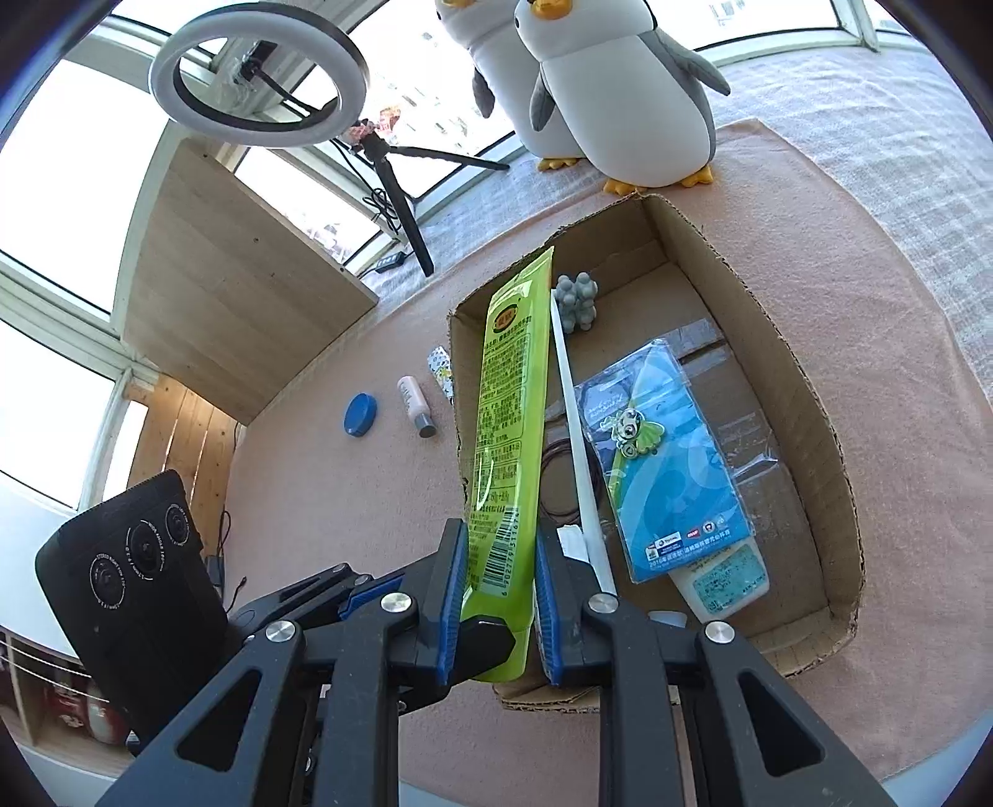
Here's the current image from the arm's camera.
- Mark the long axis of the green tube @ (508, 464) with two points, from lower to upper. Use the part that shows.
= (492, 681) and (521, 246)
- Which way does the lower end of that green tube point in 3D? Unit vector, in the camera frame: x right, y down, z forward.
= (-0.07, 0.92, -0.39)
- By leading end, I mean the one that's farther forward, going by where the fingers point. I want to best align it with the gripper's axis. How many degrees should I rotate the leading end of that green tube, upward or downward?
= turn it downward by 56 degrees
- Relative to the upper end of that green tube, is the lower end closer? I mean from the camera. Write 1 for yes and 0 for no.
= 1
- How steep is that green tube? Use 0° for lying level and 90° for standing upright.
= 1 degree
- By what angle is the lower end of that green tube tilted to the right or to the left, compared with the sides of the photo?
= to the left by 4 degrees
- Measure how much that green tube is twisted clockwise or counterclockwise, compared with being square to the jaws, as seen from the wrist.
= clockwise by 5 degrees
